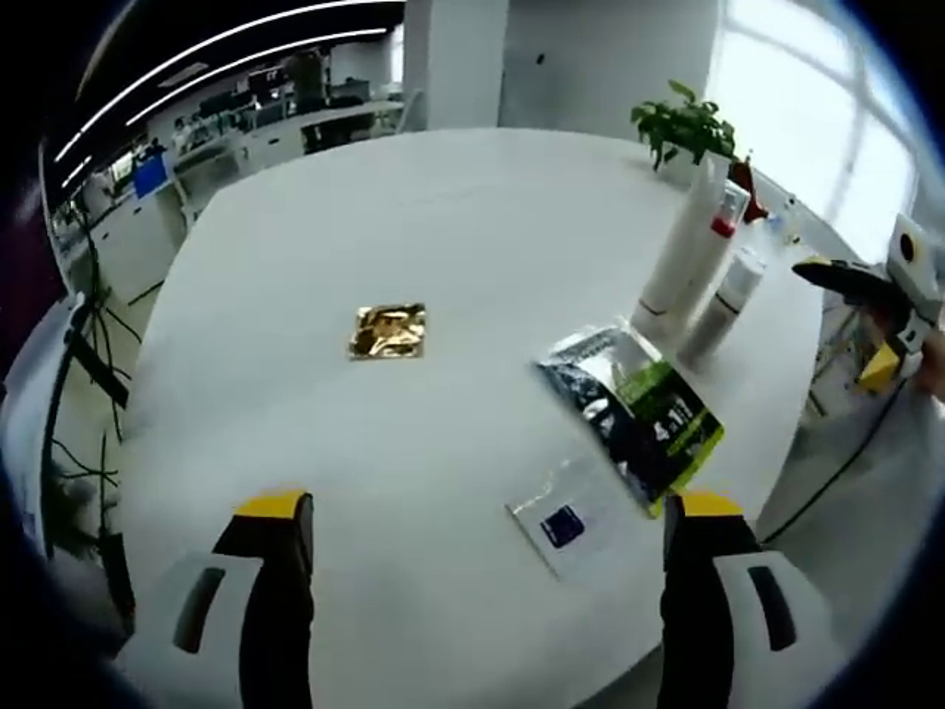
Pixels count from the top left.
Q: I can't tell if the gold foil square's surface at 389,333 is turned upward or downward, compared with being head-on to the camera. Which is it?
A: Upward
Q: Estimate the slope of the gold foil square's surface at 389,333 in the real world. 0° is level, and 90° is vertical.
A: 0 deg
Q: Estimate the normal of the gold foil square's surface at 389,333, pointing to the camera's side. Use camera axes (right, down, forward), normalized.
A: (0.04, -0.63, -0.78)
